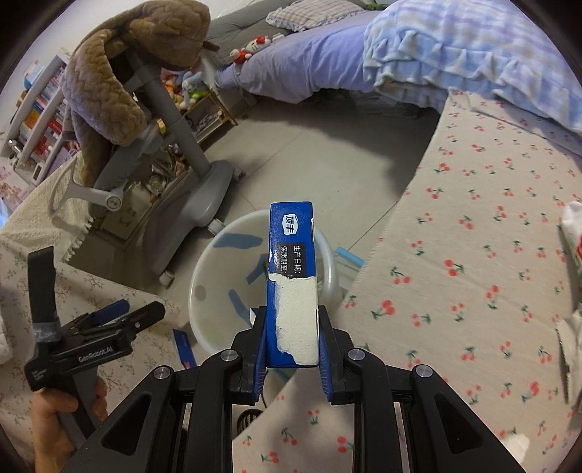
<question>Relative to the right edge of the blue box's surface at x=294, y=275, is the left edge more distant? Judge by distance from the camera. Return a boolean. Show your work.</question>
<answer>Normal (right, down, forward): [-0.16, -0.44, -0.88]
Result: True</answer>
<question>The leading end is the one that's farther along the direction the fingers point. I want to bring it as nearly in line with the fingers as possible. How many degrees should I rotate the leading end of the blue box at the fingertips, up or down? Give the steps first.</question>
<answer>Ends: upper x=289, y=202; lower x=293, y=367
Axis, lower to upper (right, down, forward): [-0.02, -0.89, 0.46]
Fingers: [0.01, -0.17, 0.99]
Result: Turn it down by 53 degrees.</answer>
